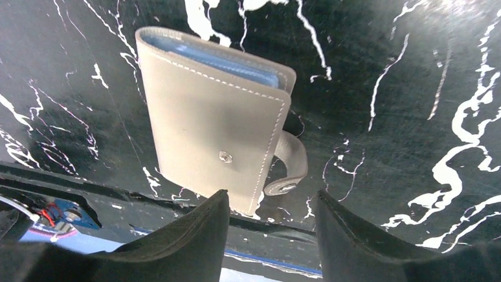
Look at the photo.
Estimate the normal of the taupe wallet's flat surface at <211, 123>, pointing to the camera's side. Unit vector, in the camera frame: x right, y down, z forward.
x=-0.36, y=0.63, z=-0.69
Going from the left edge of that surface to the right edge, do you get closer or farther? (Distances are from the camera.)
closer
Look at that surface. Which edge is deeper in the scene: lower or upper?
the lower edge
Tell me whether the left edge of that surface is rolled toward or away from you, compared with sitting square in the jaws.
away from me
